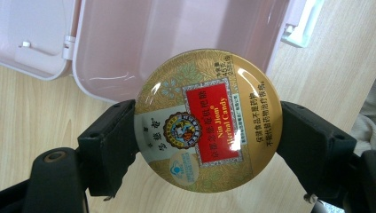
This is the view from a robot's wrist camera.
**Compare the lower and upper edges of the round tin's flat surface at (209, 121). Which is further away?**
lower

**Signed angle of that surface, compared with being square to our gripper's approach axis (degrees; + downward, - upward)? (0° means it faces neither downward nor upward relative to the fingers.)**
-7

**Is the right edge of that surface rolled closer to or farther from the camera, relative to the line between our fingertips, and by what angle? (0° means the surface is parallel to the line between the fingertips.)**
closer by 2 degrees

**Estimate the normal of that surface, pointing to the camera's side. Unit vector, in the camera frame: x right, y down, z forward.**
[-0.04, 0.18, -0.98]

